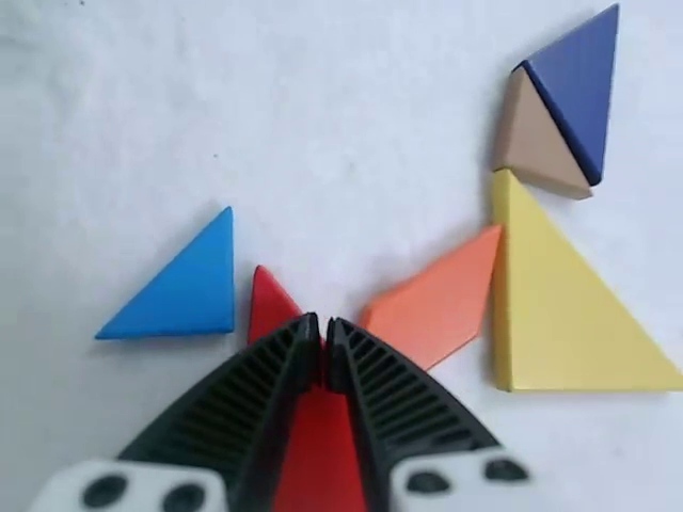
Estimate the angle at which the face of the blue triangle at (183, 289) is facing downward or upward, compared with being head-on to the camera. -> 2 degrees up
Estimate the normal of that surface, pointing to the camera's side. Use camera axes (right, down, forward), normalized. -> (0.17, -0.10, -0.98)
